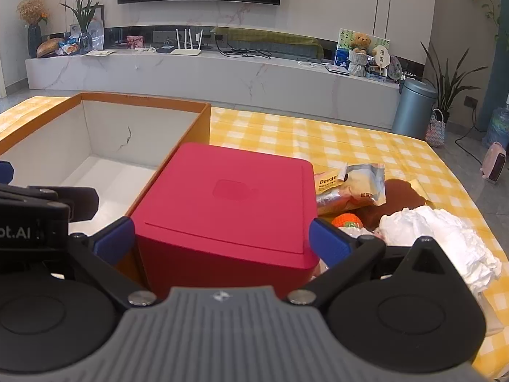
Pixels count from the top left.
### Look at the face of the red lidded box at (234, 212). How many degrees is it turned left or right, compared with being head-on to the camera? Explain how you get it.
Normal (right, down, forward): [0.11, -0.77, -0.62]
Result: Right by 5°.

